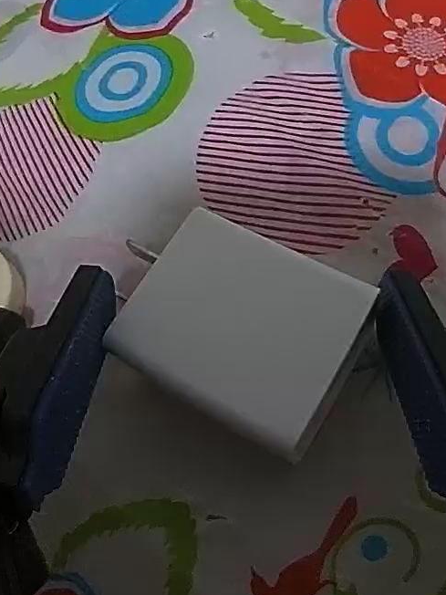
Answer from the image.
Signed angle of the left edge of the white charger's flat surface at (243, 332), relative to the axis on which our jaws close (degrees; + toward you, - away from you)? -8
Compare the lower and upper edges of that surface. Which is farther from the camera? The upper edge.
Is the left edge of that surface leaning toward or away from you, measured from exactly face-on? Away.
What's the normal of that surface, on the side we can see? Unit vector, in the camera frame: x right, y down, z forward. x=-0.17, y=-0.40, z=-0.90
